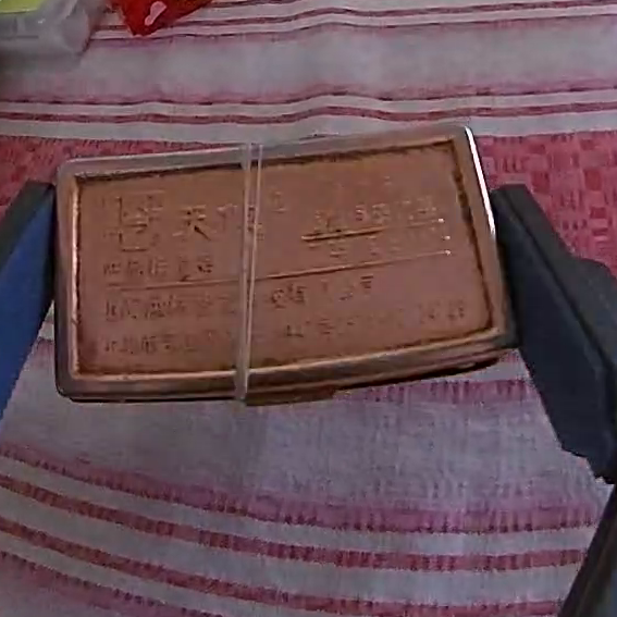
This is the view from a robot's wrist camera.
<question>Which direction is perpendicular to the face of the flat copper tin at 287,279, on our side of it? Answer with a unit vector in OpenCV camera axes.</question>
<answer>[-0.03, -0.26, -0.97]</answer>
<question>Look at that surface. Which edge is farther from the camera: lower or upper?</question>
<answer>The upper edge</answer>
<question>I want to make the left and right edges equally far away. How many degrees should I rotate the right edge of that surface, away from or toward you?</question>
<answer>Turn it away from me by 3°</answer>
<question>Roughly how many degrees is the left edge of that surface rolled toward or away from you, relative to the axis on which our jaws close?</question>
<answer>Away from me by 5°</answer>
